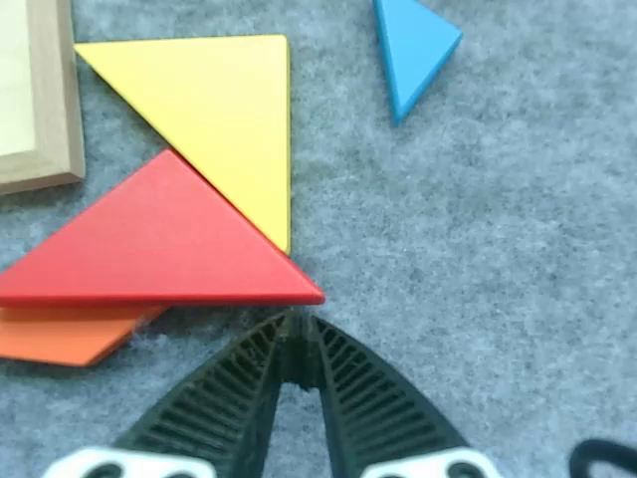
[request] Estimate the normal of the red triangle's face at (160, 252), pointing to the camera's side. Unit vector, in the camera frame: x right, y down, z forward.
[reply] [-0.06, -0.33, -0.94]
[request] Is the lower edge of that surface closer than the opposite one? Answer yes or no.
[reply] yes
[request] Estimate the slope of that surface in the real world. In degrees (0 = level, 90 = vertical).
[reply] 11 degrees
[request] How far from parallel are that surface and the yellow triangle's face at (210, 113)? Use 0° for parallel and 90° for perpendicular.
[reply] 11 degrees
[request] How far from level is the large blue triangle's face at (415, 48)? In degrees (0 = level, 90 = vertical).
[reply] 1 degree
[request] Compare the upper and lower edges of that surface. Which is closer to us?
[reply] the lower edge
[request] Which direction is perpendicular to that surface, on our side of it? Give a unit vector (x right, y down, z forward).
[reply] [-0.07, -0.13, -0.99]
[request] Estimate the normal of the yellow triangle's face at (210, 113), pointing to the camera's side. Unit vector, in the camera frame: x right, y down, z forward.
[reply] [-0.08, -0.14, -0.99]
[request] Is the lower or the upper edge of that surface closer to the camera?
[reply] the lower edge
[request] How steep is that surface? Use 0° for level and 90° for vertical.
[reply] 1 degree
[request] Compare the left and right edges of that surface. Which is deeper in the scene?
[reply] the left edge
